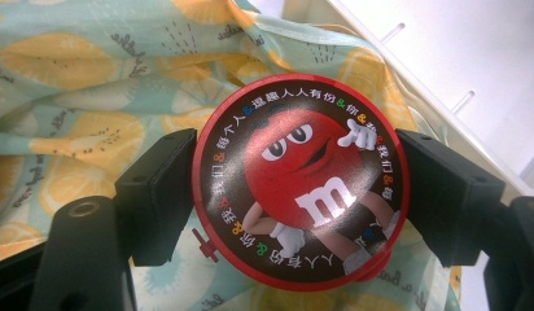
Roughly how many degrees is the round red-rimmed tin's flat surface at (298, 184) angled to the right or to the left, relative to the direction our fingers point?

1° to the right

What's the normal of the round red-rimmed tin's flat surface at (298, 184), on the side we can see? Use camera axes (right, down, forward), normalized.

[-0.01, -0.21, -0.98]

